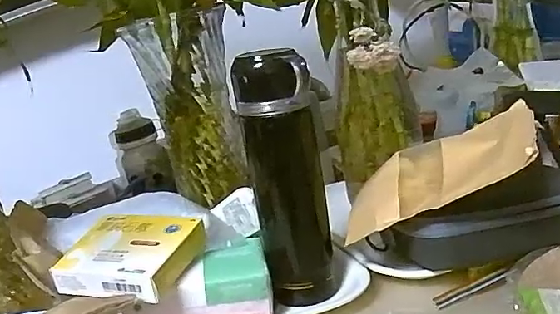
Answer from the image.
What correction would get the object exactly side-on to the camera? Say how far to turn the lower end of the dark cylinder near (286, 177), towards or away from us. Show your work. Ends: lower (307, 305); upper (261, 50)
Axis, upper to lower (right, down, forward): [0.16, 0.95, 0.26]
Result: turn it 18° towards us
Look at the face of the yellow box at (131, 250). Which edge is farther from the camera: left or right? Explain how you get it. Normal (right, down, forward): [-0.11, -0.91, -0.41]
Result: left
